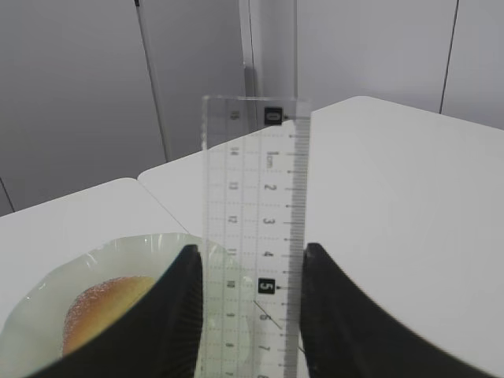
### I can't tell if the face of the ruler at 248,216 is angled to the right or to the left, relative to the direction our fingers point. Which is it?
Left.

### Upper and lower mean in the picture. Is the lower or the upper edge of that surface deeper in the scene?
Lower.

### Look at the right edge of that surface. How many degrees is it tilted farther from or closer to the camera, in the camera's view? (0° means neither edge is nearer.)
Closer by 7 degrees.

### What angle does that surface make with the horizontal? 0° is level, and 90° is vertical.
70 degrees.

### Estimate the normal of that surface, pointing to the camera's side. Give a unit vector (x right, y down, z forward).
(-0.12, 0.18, -0.98)

